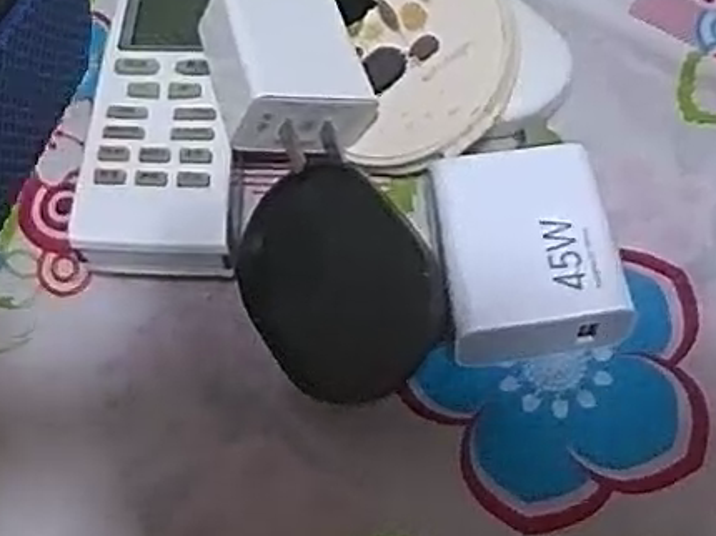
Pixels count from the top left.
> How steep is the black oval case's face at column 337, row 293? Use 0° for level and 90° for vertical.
25 degrees
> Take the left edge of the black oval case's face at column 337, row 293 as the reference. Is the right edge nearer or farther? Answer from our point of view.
nearer
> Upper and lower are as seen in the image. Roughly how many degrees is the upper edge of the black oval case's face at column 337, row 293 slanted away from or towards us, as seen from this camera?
away by 4 degrees
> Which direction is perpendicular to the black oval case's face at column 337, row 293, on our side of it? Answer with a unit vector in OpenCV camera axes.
(-0.28, -0.10, -0.95)
